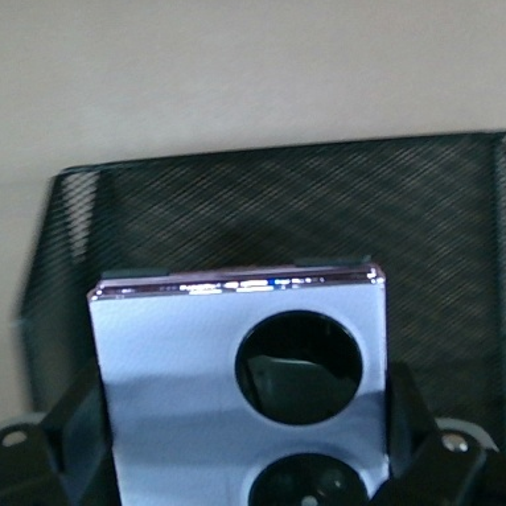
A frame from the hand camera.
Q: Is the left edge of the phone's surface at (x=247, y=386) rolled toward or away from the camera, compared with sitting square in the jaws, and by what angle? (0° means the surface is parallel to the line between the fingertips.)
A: 1 deg away from the camera
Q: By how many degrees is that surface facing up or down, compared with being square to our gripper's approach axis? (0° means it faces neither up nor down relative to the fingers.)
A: 3 deg down
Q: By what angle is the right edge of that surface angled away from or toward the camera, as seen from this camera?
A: 5 deg toward the camera
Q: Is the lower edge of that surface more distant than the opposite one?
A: Yes
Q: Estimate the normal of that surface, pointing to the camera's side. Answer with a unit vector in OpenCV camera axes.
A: (-0.07, 0.28, -0.96)
